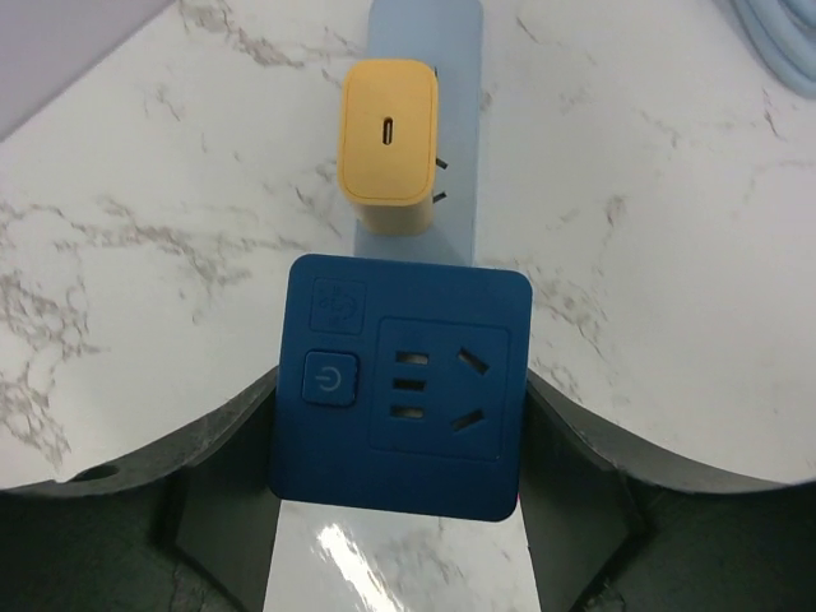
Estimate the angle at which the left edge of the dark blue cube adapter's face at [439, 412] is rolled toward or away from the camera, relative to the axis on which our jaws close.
Away by 3 deg
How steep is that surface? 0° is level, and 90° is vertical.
2 deg
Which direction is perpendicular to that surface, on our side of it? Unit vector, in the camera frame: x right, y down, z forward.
(-0.05, -0.10, -0.99)
